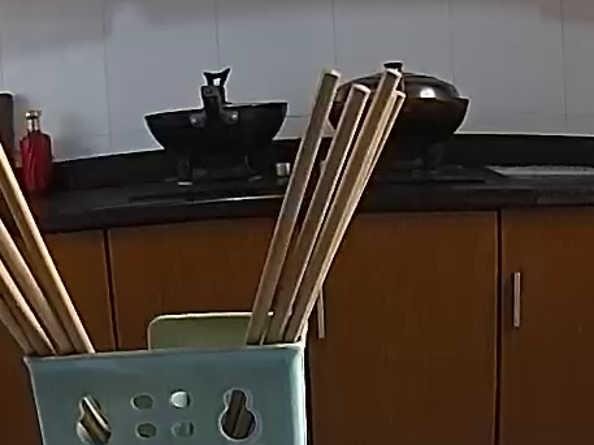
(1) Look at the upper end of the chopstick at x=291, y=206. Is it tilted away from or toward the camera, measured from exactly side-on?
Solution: Toward.
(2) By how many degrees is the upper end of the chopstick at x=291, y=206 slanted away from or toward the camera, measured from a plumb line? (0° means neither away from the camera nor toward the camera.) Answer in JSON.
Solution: {"direction": "toward", "degrees": 22}
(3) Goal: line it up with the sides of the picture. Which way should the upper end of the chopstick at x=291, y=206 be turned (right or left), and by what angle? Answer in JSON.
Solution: {"turn": "left", "degrees": 17}
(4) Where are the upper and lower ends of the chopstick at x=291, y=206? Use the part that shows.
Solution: x=334, y=69 and x=250, y=344
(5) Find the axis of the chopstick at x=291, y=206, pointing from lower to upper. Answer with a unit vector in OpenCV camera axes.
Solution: x=0.26, y=-0.86, z=-0.43
